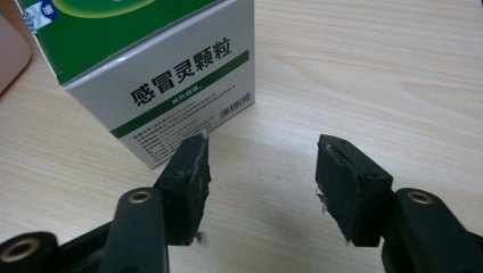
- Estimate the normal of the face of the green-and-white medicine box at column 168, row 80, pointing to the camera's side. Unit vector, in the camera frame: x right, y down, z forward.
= [0.60, 0.69, -0.39]
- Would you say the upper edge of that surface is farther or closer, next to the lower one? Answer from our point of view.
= closer
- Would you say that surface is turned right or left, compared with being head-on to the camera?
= right
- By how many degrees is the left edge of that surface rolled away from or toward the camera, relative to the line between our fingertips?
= 37 deg toward
